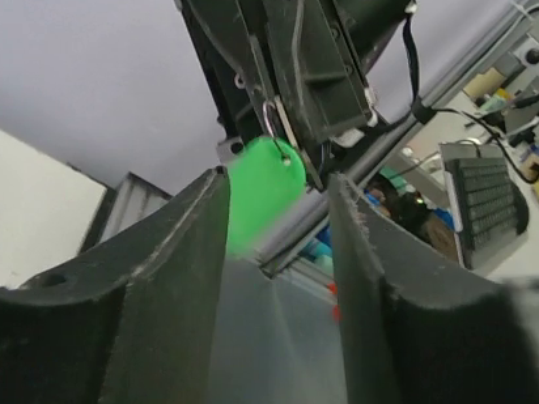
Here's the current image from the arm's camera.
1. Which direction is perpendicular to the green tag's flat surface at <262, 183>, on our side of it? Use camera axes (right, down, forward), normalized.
(-0.30, -0.03, -0.95)
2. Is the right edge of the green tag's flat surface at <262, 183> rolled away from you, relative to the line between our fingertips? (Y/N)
N
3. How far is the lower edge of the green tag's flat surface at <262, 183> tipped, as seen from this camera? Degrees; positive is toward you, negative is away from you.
4
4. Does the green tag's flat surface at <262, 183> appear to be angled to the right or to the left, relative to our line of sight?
left
